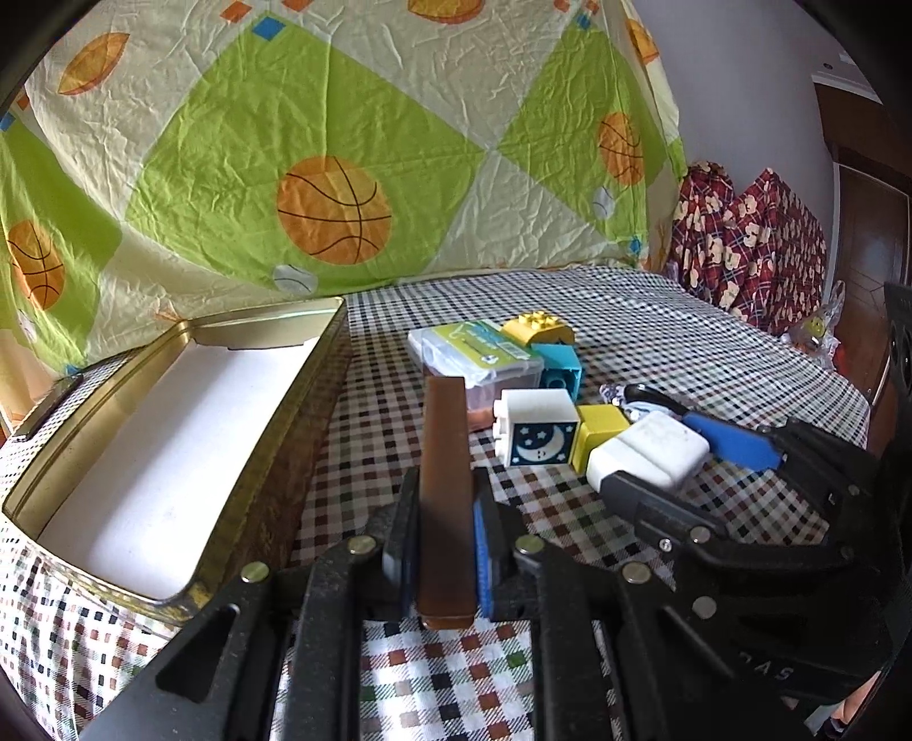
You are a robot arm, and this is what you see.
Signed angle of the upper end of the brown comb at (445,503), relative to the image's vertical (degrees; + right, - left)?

-1

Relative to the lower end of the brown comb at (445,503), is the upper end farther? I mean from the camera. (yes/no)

yes

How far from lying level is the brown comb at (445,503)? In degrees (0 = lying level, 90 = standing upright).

14 degrees

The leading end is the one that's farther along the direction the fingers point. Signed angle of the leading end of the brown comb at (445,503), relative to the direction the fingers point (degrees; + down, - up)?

-31

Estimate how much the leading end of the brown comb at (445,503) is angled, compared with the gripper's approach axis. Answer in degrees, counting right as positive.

-1

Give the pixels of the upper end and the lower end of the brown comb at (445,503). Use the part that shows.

(443,376) and (447,629)

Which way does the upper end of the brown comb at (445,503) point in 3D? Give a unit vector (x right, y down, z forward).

[-0.03, -0.68, 0.73]

